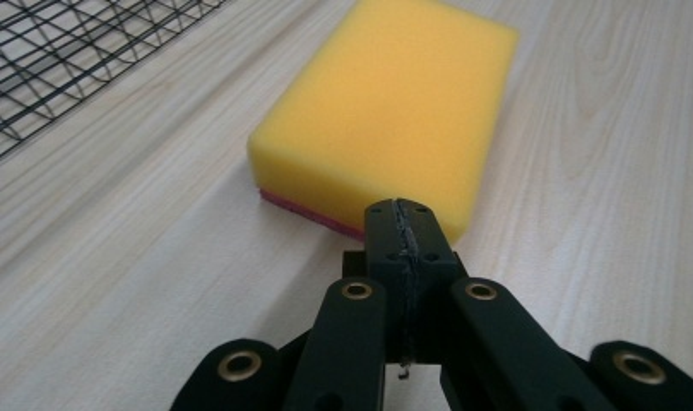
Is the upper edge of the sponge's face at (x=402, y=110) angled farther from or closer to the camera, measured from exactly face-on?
farther
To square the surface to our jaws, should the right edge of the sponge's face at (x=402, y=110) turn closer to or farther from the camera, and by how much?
turn it 8° closer to the camera
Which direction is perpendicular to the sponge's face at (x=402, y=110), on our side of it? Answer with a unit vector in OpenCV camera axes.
[0.10, -0.47, -0.88]
